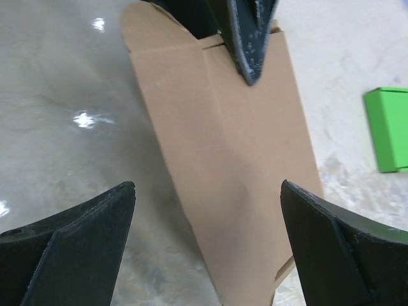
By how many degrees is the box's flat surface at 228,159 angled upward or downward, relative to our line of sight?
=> Upward by 2 deg.
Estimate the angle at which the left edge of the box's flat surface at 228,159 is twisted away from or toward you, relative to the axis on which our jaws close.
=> Toward me by 36 deg.
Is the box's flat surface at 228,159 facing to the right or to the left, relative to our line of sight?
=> To the right.
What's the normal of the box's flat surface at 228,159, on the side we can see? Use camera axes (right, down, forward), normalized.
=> (0.56, -0.05, -0.82)
